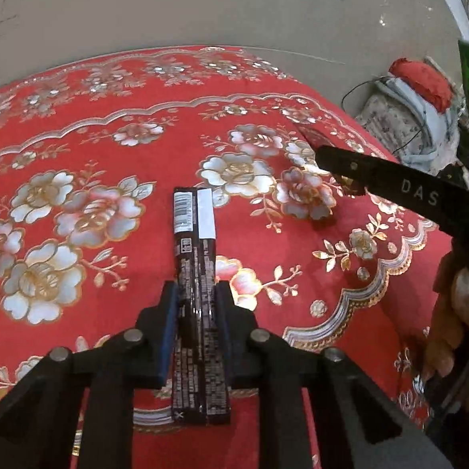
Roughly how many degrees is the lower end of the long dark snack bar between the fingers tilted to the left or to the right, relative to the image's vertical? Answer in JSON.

{"direction": "right", "degrees": 2}

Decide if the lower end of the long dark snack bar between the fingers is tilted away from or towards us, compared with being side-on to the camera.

Towards

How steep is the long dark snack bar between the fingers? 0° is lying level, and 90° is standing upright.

0°

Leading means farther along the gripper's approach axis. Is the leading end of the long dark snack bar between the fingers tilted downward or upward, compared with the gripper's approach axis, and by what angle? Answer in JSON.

{"direction": "up", "degrees": 39}

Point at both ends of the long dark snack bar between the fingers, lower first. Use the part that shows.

<203, 425> and <193, 187>

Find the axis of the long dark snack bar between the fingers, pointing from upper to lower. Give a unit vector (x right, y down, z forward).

[0.13, 0.83, -0.54]

